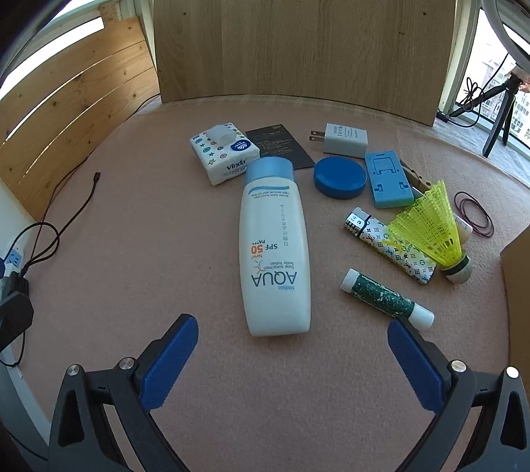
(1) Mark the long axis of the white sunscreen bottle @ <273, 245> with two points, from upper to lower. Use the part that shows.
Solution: <269, 156> and <279, 335>
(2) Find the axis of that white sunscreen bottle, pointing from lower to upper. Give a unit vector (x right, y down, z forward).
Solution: (-0.03, -0.86, 0.50)
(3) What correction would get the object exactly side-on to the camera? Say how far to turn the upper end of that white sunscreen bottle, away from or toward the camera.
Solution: turn it toward the camera by 33 degrees
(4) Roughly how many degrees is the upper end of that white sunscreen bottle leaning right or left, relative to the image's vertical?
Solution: left by 3 degrees
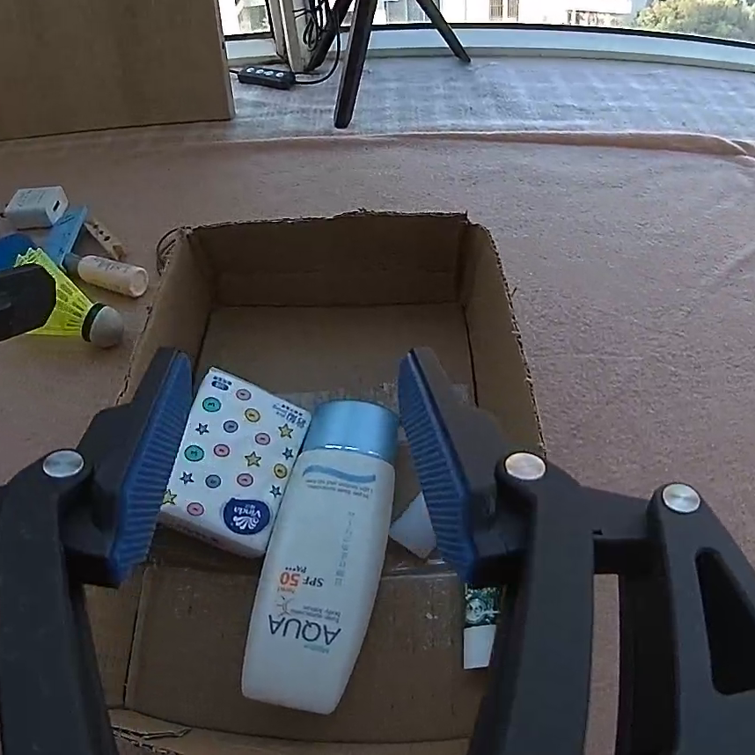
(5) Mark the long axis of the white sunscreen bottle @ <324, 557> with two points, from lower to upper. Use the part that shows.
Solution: <284, 708> and <358, 400>
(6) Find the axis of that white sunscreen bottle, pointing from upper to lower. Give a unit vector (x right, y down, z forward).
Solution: (-0.13, 0.81, -0.58)
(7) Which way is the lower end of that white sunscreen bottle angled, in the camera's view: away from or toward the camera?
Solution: toward
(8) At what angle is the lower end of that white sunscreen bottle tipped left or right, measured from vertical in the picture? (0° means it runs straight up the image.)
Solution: left by 14 degrees
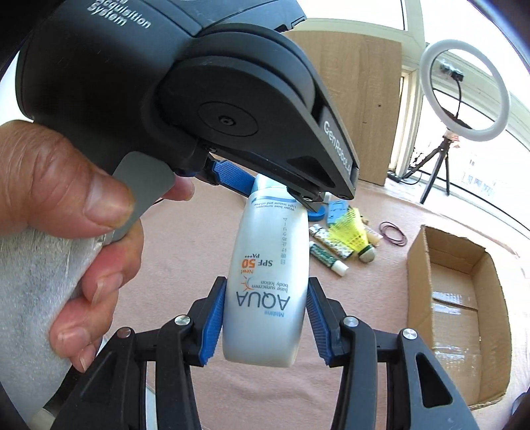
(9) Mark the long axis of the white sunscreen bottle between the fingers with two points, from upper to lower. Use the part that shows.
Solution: <277, 175> and <257, 365>
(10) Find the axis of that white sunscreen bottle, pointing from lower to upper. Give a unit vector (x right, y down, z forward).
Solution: (0.10, -0.82, 0.56)
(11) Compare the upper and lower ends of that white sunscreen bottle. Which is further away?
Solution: upper
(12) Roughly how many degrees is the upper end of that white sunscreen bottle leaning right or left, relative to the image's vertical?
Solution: right by 6 degrees
